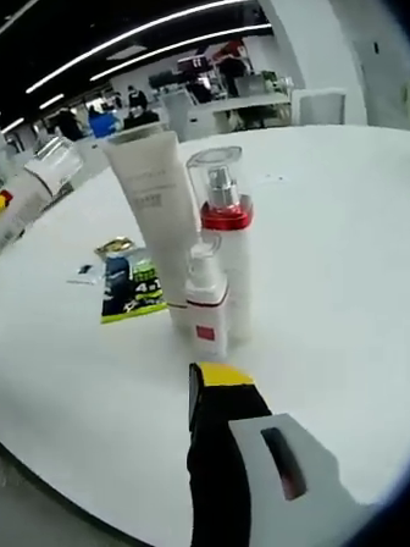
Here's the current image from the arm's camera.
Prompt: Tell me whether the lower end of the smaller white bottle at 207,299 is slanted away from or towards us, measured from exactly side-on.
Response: Away.

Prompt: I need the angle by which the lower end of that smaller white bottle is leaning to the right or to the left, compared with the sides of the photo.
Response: Right by 7 deg.

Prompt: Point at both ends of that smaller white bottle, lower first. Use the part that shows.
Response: 211,358 and 198,241

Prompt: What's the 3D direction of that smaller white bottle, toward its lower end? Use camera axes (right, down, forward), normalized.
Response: (0.14, 0.84, 0.53)

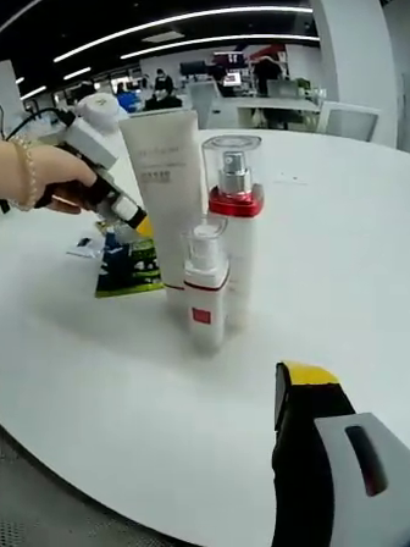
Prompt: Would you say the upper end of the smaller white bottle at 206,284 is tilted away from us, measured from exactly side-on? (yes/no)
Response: No.

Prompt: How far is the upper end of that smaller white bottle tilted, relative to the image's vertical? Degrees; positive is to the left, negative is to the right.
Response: 2

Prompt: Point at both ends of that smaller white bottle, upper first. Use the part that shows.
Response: 203,219 and 207,349

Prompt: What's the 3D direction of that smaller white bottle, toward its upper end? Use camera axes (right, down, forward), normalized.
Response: (-0.04, -0.82, -0.58)

